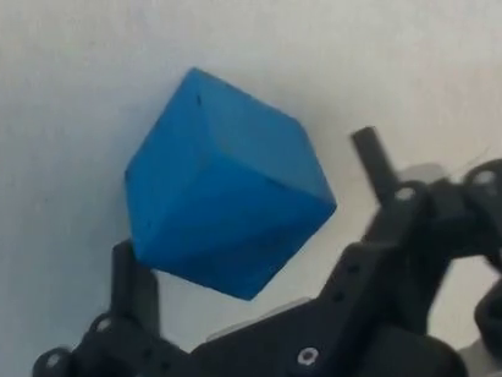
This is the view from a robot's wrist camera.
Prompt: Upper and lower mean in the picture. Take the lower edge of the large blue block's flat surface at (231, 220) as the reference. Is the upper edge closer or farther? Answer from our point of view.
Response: Closer

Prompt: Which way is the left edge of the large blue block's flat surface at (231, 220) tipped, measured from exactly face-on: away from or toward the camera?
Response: Toward

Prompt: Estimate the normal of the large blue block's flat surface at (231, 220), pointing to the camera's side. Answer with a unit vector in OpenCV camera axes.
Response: (0.22, 0.63, -0.75)

